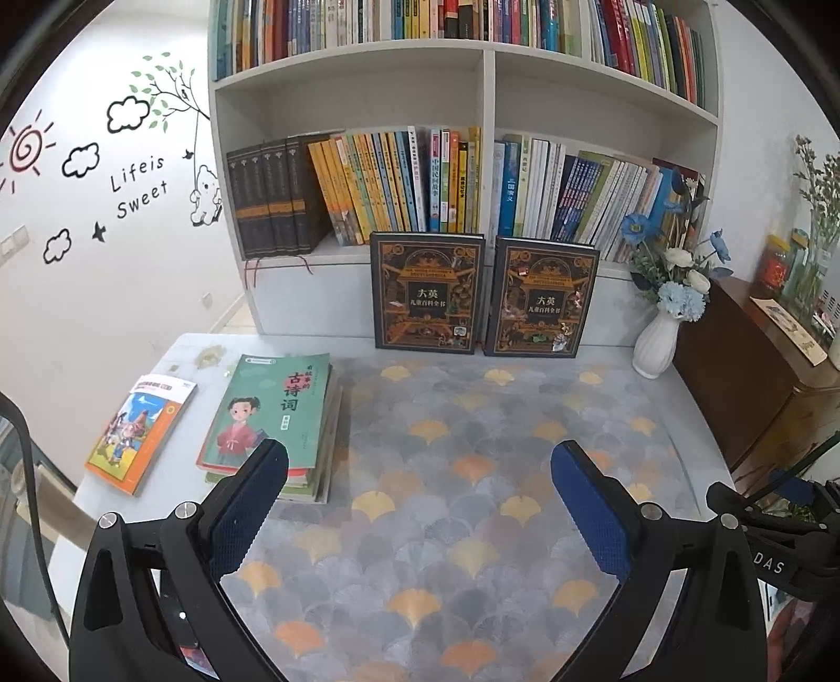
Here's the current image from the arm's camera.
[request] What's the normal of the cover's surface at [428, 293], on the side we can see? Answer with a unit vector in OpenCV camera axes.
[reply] [-0.09, 0.53, -0.84]
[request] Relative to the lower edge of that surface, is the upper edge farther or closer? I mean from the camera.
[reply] Closer
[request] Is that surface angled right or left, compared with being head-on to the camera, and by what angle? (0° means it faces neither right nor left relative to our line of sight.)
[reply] Left by 4 degrees
